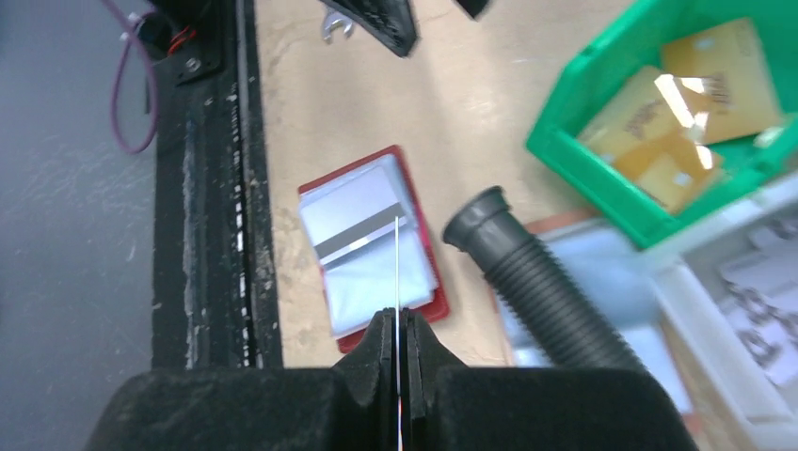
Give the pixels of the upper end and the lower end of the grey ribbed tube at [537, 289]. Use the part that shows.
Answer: [463, 206] and [622, 387]
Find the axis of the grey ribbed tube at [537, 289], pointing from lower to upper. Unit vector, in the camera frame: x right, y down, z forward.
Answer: x=-0.56, y=-0.72, z=0.40
